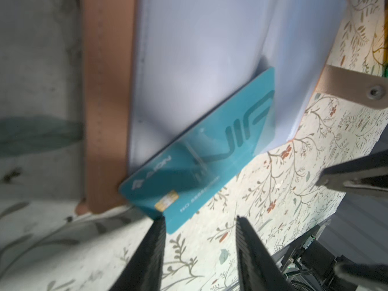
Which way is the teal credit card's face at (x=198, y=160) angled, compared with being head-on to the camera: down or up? down
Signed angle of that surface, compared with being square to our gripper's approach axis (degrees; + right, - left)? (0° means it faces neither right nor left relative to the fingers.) 34
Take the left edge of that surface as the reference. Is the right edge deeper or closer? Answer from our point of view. deeper
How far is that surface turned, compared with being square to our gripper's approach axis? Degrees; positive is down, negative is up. 1
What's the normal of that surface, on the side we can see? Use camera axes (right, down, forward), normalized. (0.54, 0.48, -0.69)
